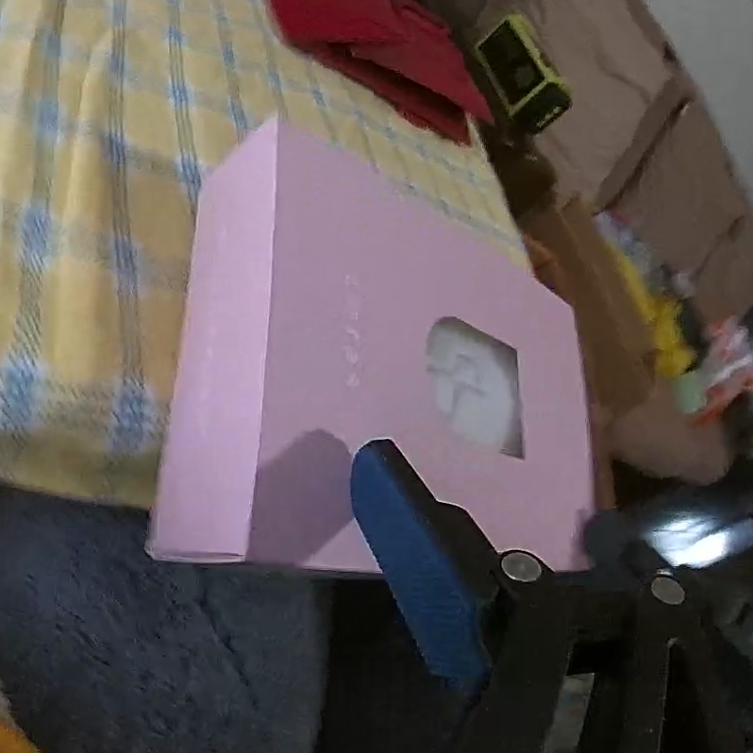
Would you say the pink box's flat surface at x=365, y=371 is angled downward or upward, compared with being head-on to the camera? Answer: up
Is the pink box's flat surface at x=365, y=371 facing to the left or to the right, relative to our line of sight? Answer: right
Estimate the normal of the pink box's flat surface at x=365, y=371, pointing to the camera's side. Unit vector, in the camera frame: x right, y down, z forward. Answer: (0.72, -0.25, -0.65)
